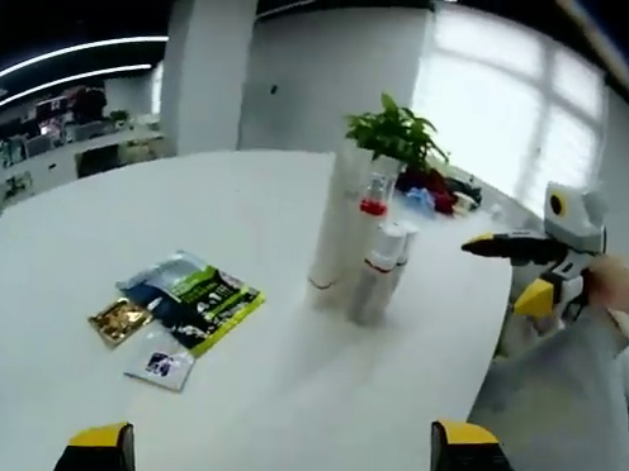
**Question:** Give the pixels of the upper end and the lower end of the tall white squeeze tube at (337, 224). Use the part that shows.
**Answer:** (354, 142) and (317, 306)

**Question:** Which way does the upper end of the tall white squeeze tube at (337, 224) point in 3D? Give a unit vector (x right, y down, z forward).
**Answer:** [0.17, -0.88, -0.44]

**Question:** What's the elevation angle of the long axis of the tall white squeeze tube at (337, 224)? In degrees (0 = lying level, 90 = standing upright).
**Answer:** 88°

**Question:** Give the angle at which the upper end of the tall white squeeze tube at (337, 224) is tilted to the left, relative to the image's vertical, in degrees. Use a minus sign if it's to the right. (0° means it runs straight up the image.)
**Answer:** -13

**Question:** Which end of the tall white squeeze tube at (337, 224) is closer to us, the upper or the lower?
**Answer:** The upper end

